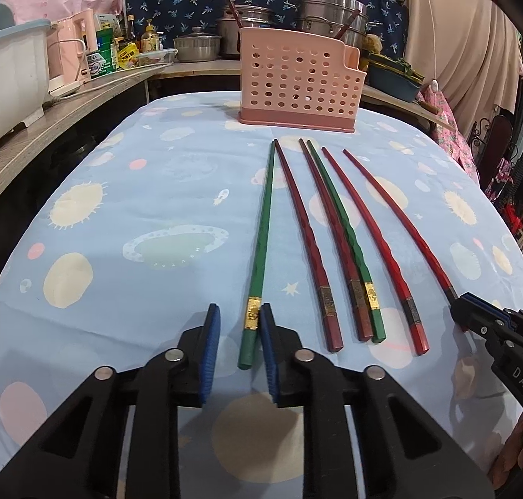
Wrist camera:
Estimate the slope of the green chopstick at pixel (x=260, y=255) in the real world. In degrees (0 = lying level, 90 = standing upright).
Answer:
0 deg.
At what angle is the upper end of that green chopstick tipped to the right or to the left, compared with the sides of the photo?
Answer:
Right by 7 deg.
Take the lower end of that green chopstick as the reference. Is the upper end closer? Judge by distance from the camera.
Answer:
No.
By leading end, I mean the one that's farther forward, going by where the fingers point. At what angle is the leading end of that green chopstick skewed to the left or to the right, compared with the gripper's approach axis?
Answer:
Right by 11 deg.
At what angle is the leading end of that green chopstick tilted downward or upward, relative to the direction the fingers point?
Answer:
Up by 36 deg.
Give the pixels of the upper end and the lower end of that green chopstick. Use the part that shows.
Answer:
(x=273, y=141) and (x=243, y=369)
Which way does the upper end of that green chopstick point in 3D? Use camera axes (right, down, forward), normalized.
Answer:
[0.10, -0.77, 0.63]
